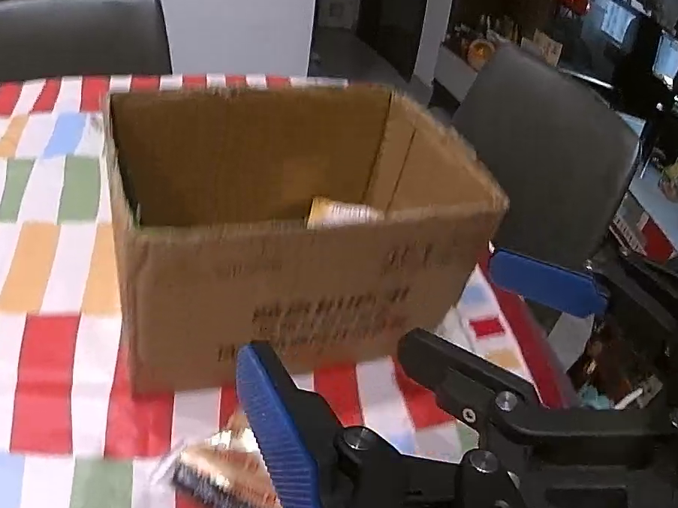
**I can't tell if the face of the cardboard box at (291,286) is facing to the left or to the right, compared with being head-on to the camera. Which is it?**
Right

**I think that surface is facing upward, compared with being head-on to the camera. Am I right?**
No

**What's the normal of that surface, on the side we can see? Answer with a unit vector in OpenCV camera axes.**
x=0.38, y=0.71, z=-0.59

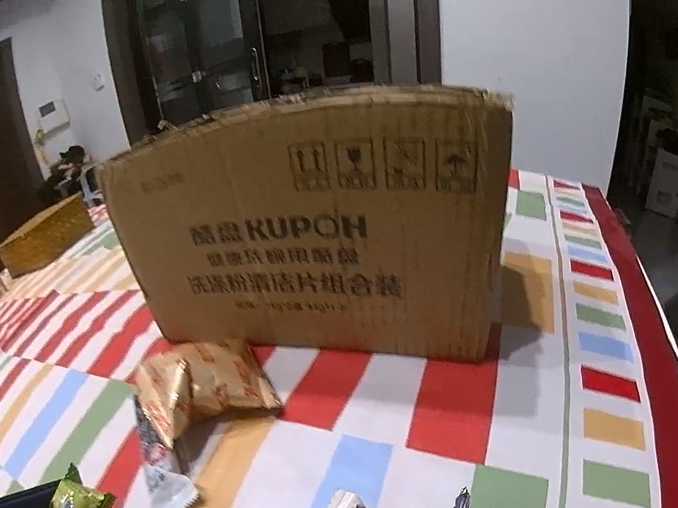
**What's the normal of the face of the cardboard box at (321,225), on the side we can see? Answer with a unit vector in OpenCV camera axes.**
x=-0.29, y=0.48, z=-0.83

